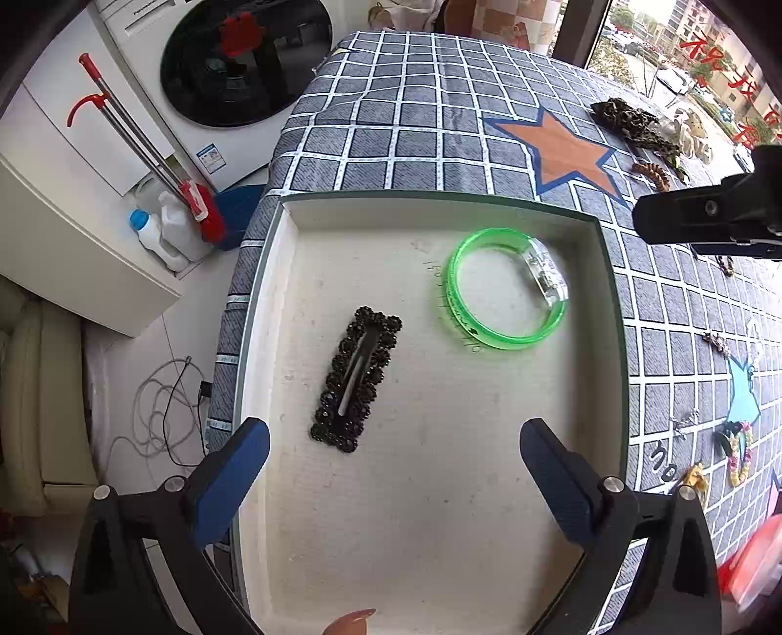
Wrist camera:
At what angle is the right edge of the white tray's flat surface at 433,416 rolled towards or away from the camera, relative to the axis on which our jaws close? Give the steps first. Normal (right, down, forward): [-0.06, -0.31, -0.95]
Line between the fingertips: [1.00, 0.01, 0.00]
Result: Towards by 4°.
